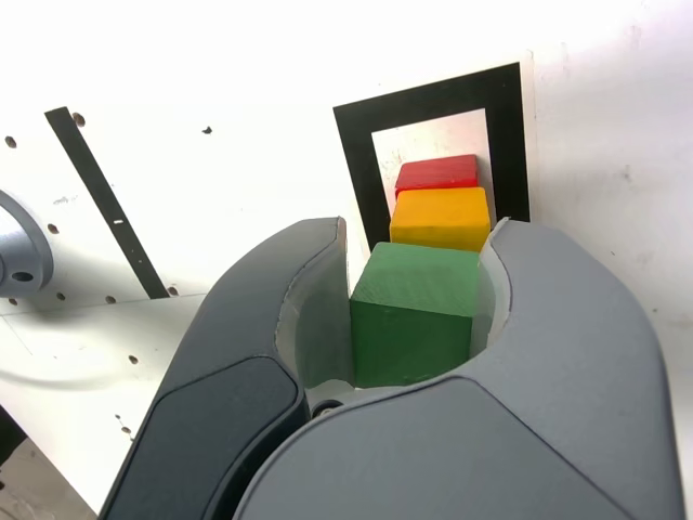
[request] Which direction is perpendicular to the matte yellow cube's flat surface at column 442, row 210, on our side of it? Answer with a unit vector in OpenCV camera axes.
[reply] x=-0.14, y=-0.82, z=-0.55
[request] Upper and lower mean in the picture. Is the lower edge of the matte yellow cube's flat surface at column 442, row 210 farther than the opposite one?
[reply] nope
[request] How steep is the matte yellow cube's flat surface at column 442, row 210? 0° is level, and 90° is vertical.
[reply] 85°
